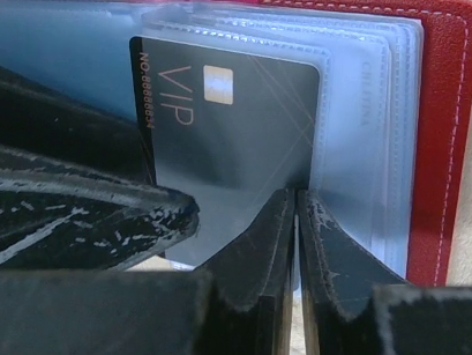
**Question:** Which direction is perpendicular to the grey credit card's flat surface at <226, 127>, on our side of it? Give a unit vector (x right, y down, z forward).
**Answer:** x=-0.39, y=0.53, z=-0.75

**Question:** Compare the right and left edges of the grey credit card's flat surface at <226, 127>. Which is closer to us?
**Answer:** The right edge.

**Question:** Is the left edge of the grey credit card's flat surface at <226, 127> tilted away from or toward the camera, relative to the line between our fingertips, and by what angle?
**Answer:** Away from the camera by 17 deg.

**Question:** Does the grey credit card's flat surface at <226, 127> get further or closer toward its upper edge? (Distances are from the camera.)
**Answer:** Closer.

